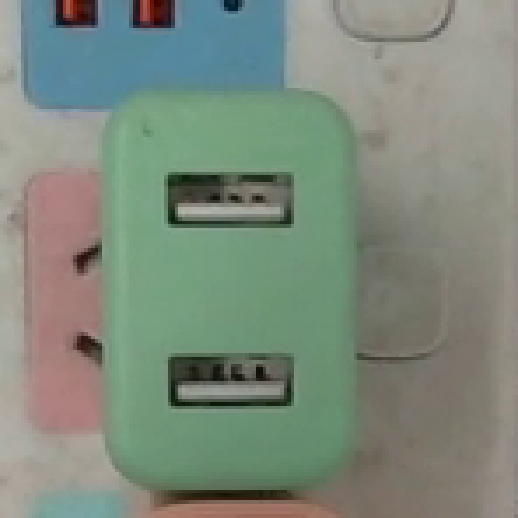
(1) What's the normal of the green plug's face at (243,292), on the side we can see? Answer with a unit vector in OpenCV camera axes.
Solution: (0.04, -0.05, -1.00)
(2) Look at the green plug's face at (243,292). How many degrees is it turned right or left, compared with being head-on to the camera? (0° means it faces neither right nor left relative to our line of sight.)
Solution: 2° right
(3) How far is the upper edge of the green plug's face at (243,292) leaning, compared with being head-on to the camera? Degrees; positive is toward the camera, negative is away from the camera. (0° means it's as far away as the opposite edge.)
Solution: -1
